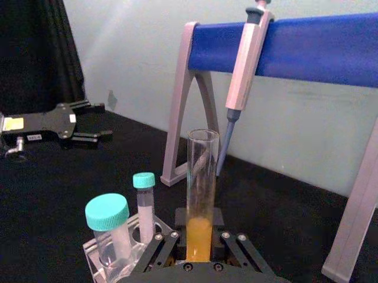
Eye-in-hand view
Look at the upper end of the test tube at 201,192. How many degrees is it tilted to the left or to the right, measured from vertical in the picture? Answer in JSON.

{"direction": "right", "degrees": 5}

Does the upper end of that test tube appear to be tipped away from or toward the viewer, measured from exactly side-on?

Toward.

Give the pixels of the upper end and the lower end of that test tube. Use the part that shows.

206,129 and 195,261

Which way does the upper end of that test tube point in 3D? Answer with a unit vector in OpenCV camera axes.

[0.05, -0.93, -0.37]

